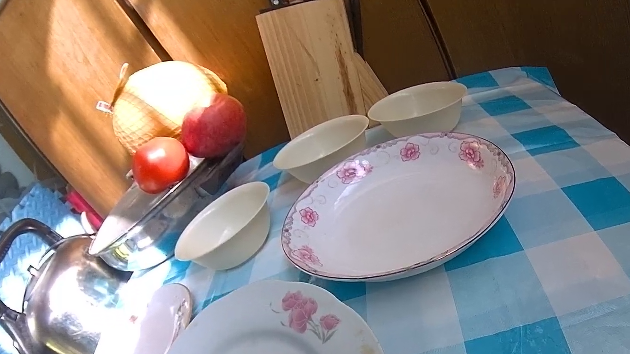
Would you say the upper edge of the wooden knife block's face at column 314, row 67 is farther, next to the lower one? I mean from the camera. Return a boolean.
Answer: false
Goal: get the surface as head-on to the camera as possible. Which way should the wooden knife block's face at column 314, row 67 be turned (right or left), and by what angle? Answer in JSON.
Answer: {"turn": "right", "degrees": 6}
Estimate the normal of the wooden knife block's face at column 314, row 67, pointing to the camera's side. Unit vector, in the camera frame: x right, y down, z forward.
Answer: x=-0.09, y=0.47, z=-0.88
